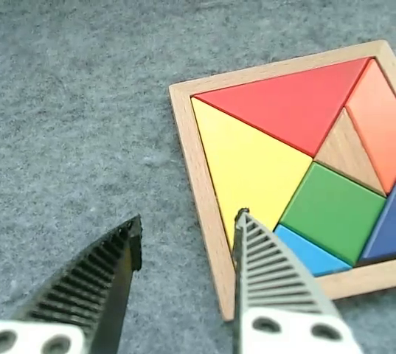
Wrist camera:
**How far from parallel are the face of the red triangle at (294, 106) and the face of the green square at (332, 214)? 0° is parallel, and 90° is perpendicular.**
1°.

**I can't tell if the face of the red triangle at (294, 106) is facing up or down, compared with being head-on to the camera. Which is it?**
Up.

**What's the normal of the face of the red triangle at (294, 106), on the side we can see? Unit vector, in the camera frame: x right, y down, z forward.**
(-0.01, -0.37, -0.93)

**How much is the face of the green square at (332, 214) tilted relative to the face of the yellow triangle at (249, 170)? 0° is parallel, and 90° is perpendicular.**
1°.

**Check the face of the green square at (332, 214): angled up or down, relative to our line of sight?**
Up.

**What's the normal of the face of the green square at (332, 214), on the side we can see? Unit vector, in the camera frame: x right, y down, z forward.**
(-0.01, -0.35, -0.94)

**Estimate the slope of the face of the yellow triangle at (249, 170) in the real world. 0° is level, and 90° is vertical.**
1°.

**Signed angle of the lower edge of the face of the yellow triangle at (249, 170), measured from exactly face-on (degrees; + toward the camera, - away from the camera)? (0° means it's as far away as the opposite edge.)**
22

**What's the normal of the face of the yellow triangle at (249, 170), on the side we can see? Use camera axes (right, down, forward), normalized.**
(-0.02, -0.36, -0.93)

